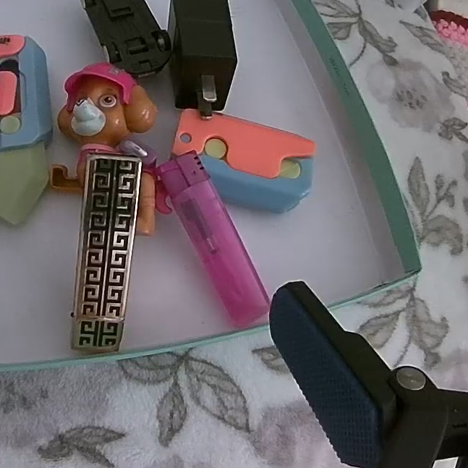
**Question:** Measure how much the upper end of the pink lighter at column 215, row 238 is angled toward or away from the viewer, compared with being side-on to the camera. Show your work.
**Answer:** Ends: upper column 173, row 156; lower column 255, row 321
Axis, lower to upper (right, down, forward): (-0.44, -0.88, -0.18)
Result: 10° toward.

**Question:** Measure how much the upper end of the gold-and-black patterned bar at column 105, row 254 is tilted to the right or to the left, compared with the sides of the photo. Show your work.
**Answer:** Ends: upper column 117, row 154; lower column 92, row 353
Result: 7° right.

